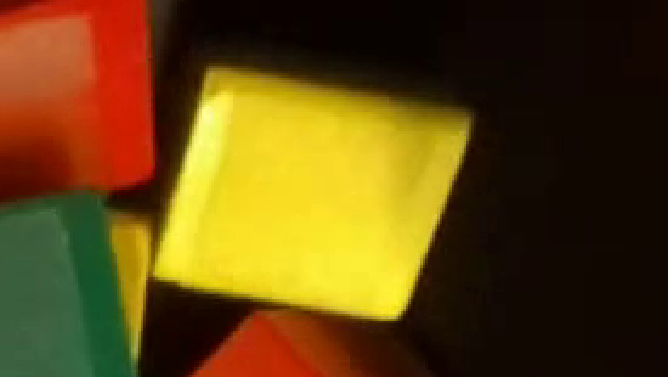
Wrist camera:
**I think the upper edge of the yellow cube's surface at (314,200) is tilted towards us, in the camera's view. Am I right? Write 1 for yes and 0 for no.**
1

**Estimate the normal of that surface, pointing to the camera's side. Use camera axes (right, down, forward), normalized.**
x=0.09, y=0.40, z=-0.91

